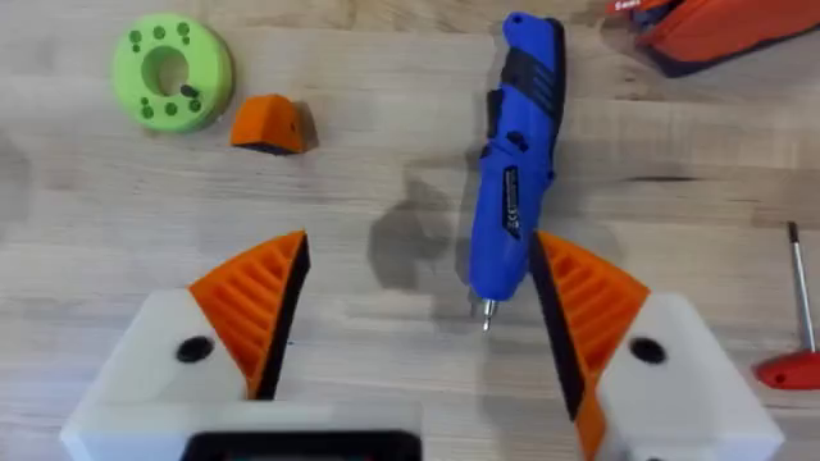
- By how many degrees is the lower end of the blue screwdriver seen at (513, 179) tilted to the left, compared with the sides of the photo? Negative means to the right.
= 11
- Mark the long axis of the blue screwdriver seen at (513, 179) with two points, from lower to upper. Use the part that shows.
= (485, 329) and (543, 14)
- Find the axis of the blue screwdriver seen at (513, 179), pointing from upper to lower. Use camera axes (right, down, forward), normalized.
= (-0.17, 0.98, 0.06)
